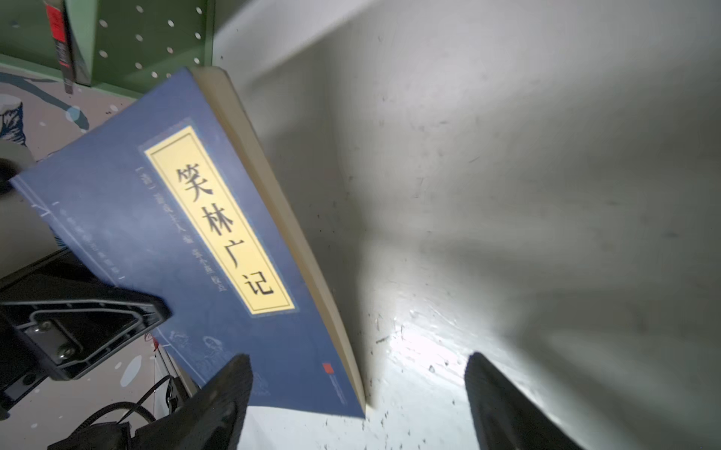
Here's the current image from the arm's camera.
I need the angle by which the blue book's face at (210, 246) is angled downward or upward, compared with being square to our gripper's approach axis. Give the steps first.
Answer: Normal (right, down, forward): (-0.18, 0.45, -0.87)
Fingers: (0.00, -0.46, 0.89)
Result: 1 degree down
